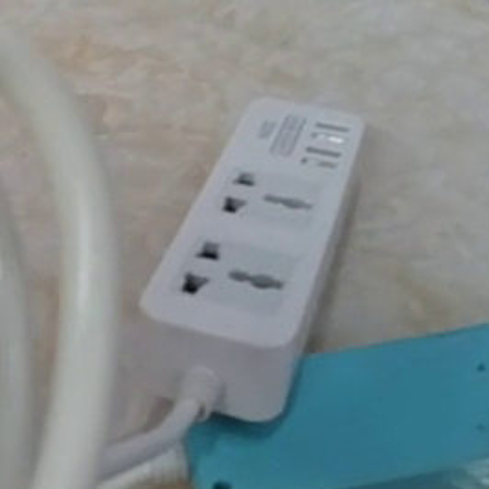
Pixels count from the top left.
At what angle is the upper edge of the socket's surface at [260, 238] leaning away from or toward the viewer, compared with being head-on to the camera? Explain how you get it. Normal (right, down, forward): (0.11, -0.82, -0.56)
Result: 56 degrees away
